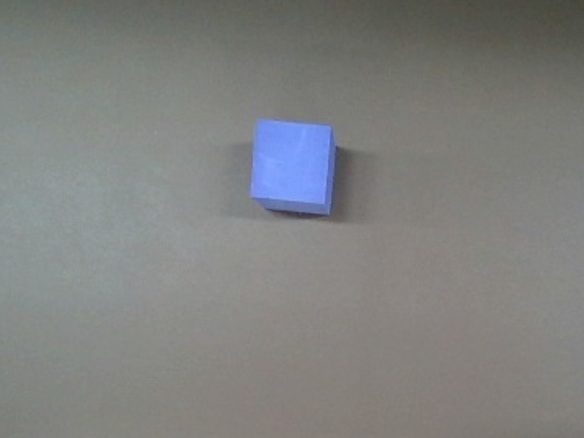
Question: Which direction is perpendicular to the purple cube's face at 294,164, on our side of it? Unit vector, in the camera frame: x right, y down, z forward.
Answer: [-0.05, -0.10, -0.99]

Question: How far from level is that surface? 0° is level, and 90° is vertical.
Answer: 4°

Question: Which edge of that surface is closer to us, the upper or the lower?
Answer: lower

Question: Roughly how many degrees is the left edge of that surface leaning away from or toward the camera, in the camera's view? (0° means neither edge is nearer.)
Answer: away by 3°

